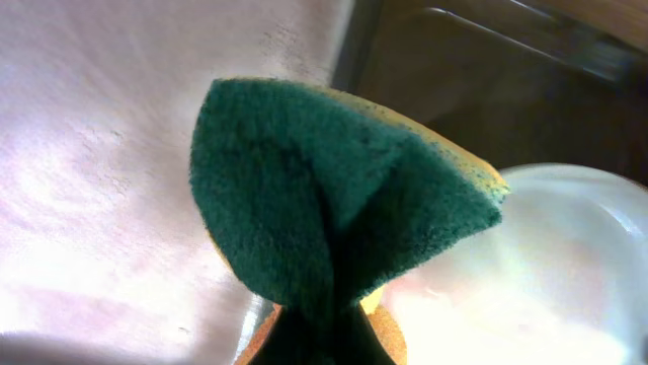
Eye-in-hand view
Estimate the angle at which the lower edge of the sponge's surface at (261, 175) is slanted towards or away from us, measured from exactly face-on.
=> Towards by 2°.
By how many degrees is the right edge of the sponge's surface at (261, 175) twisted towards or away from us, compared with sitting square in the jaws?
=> 0°.
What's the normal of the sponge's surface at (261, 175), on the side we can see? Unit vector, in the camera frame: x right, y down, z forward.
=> x=-0.01, y=-0.01, z=-1.00
